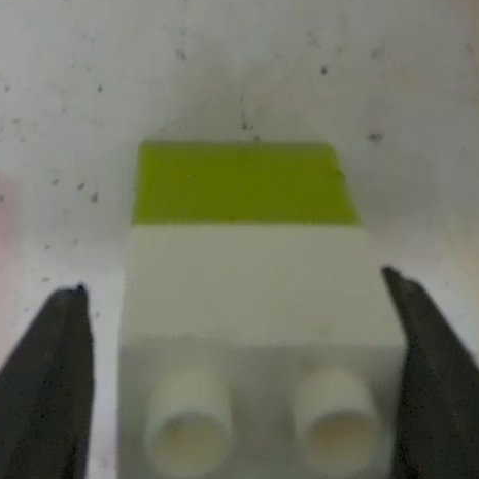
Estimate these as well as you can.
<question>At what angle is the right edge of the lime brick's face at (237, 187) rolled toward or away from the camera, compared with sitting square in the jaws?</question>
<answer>2° away from the camera.</answer>
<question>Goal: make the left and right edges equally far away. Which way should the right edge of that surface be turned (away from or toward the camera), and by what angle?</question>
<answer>Turn it 4° toward the camera.</answer>
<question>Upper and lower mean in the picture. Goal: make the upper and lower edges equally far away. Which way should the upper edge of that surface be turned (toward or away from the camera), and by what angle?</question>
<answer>Turn it 58° toward the camera.</answer>
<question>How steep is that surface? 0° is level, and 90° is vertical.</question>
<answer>89°.</answer>
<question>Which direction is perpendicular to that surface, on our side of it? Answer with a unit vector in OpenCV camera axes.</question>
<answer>(0.04, -0.81, -0.58)</answer>
